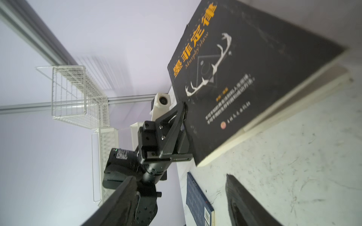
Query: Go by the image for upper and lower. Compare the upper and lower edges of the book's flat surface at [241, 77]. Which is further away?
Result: The upper edge.
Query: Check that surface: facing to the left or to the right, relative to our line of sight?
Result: To the left.
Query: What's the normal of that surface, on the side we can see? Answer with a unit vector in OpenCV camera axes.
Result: (-0.79, -0.15, -0.59)
